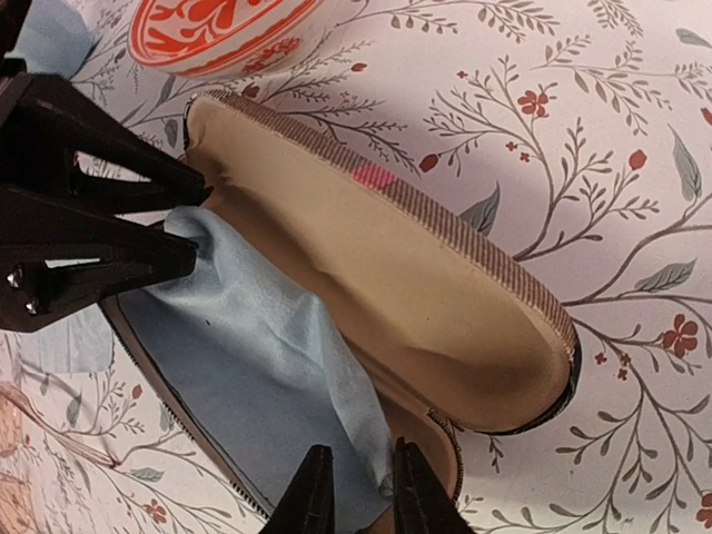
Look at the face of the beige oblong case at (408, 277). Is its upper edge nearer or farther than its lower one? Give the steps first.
Normal (right, down, forward): [-0.65, 0.46, -0.61]
Result: Nearer
